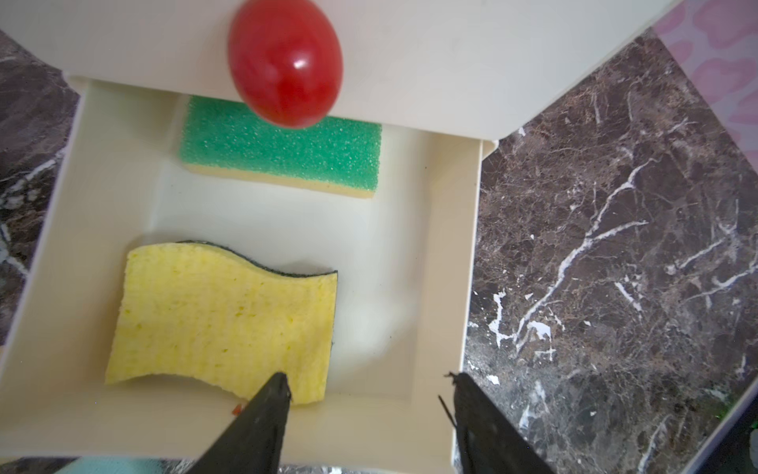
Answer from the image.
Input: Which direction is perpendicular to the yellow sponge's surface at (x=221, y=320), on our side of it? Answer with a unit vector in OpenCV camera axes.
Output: [0.18, -0.10, -0.98]
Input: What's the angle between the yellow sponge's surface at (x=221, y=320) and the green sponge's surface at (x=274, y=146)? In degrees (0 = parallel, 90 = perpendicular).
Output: 3 deg.
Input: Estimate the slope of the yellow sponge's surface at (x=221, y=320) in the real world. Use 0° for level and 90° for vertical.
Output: 6 deg.
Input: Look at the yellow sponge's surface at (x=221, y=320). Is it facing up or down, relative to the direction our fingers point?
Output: Up.
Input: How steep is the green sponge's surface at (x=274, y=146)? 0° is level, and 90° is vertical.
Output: 9 deg.
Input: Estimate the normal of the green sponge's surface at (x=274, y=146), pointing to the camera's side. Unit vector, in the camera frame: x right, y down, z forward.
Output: [0.17, -0.05, -0.98]
